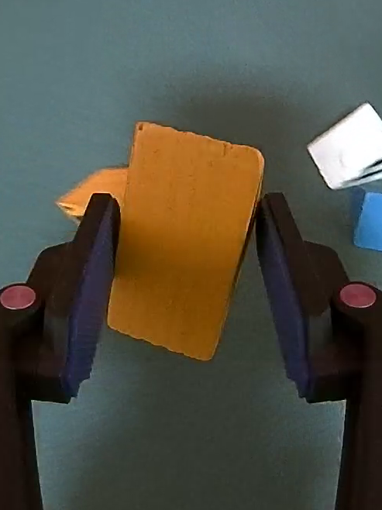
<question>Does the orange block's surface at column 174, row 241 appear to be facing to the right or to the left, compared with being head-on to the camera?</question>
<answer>Left</answer>
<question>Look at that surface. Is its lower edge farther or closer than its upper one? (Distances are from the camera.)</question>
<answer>Farther</answer>
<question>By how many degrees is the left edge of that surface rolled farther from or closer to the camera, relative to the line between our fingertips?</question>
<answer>15° farther</answer>
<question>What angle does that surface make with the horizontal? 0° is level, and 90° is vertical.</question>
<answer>52°</answer>
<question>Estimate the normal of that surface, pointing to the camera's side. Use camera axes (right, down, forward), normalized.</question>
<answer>[-0.24, 0.33, -0.91]</answer>
